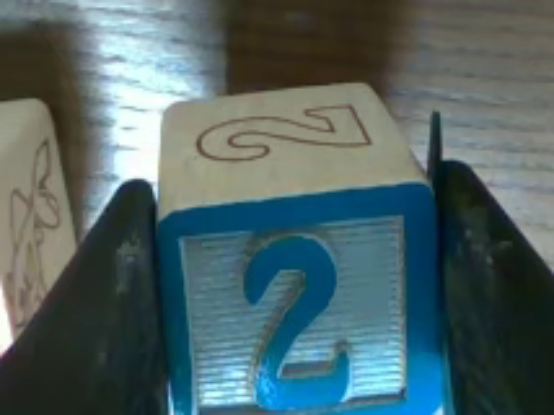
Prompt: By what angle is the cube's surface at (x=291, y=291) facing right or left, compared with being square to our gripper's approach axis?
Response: 5 degrees right

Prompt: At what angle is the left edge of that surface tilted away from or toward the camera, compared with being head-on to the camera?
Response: 5 degrees toward

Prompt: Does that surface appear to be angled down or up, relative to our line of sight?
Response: Down

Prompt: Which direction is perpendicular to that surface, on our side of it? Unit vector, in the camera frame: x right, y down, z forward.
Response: (0.07, 0.39, -0.92)

